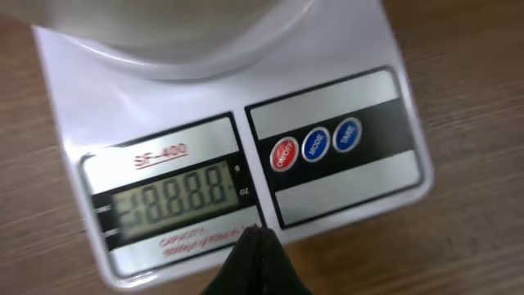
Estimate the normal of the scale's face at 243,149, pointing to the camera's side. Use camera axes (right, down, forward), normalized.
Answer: x=0.04, y=-0.01, z=-1.00
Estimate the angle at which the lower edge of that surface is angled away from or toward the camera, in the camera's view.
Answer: 0 degrees
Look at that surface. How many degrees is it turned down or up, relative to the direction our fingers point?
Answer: 27 degrees up
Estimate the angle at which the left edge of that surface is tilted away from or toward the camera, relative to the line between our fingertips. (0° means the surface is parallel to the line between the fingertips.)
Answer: 2 degrees toward the camera
